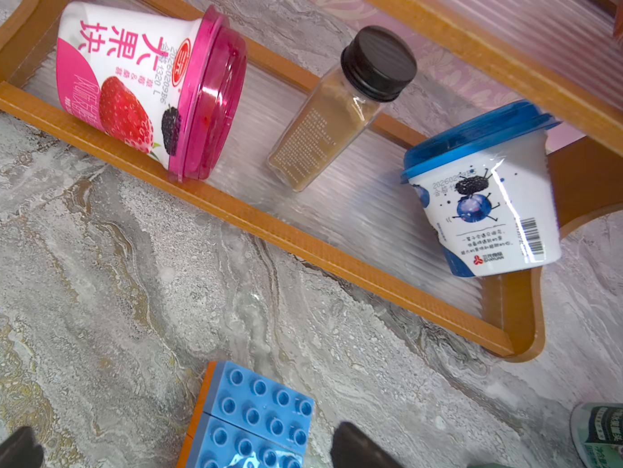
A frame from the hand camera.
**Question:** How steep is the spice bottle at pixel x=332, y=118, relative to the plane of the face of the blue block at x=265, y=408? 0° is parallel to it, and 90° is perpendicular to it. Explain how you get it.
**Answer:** Ends: lower x=281, y=179; upper x=399, y=38
Axis, upper to lower (right, down, forward): (-0.58, 0.44, 0.68)
Other normal: (0.54, -0.41, -0.73)
Result: 86 deg

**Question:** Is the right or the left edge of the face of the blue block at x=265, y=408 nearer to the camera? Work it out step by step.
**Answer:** Normal (right, down, forward): (0.54, -0.41, -0.73)
Result: the left edge

